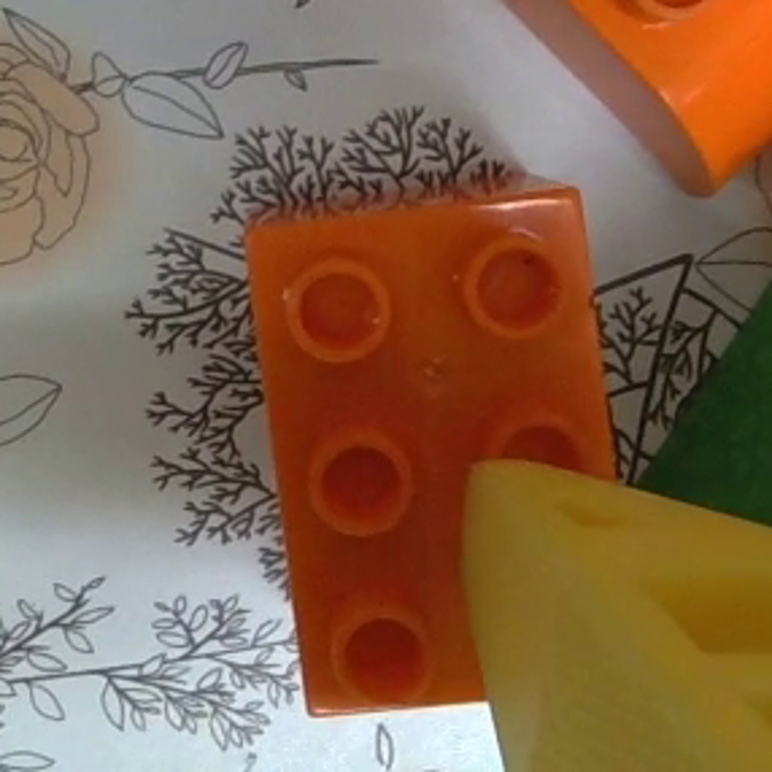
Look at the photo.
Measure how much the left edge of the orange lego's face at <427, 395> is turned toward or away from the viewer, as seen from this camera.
6° toward.
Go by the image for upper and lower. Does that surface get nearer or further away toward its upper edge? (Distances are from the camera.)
Nearer.
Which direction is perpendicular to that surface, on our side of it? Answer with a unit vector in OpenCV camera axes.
x=0.07, y=0.24, z=-0.97
